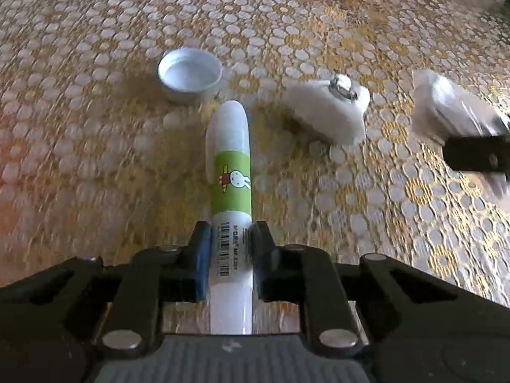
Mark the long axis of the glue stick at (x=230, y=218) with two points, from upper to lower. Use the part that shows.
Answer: (x=226, y=100) and (x=234, y=334)
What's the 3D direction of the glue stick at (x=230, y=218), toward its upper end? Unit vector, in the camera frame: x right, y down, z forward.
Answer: (-0.07, -0.82, 0.56)
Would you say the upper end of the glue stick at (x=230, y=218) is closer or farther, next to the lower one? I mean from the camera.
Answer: Farther
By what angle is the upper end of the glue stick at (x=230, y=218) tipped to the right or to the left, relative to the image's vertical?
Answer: 2° to the left
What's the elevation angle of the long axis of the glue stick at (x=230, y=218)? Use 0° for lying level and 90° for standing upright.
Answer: 6°
